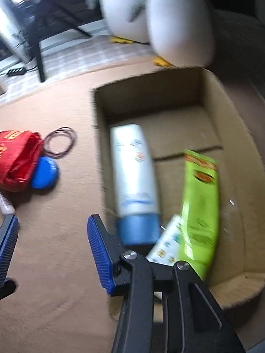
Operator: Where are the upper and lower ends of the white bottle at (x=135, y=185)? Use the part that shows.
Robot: (x=125, y=124) and (x=139, y=246)
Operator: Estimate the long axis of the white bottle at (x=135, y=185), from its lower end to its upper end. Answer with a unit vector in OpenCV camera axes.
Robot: [-0.13, -0.91, 0.39]
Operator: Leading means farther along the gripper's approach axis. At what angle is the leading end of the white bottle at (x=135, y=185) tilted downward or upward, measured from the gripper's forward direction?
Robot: Up by 50°
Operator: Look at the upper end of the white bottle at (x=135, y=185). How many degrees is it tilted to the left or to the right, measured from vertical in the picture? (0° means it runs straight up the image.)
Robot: Left by 7°
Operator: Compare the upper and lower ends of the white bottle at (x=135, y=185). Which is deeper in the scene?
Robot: Upper
